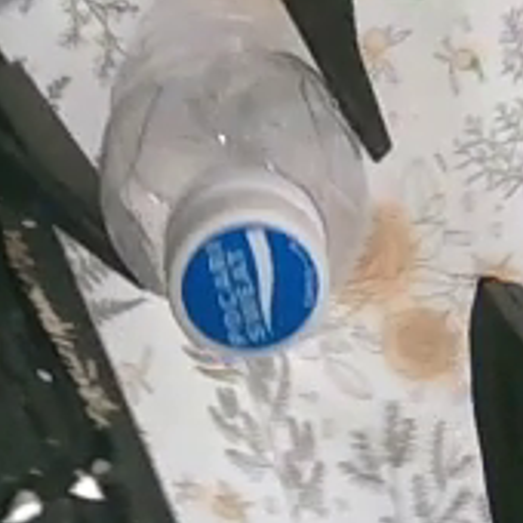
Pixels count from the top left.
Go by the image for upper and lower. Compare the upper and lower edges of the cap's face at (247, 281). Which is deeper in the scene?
Lower
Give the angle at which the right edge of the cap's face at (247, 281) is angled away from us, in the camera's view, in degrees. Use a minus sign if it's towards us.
0
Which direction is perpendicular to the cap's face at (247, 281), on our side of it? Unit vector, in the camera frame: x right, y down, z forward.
[0.01, 0.32, -0.95]
